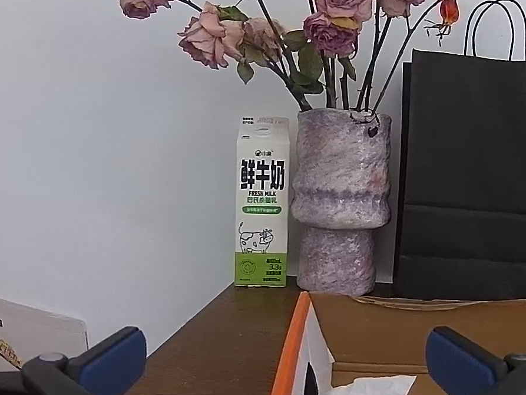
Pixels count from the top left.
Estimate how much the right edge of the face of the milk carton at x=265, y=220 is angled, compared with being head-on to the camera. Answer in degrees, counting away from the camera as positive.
-2
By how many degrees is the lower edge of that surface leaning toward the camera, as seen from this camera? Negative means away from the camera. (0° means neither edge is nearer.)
-8
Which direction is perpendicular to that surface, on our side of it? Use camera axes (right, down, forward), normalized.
(-0.03, 0.08, -1.00)
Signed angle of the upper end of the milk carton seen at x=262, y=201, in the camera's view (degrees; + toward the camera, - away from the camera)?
5
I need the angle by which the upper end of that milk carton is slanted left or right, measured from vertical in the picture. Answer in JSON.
{"direction": "right", "degrees": 2}
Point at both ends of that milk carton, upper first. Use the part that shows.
x=265, y=117 and x=260, y=285
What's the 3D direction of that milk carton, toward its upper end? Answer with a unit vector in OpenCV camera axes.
(0.03, -1.00, -0.07)
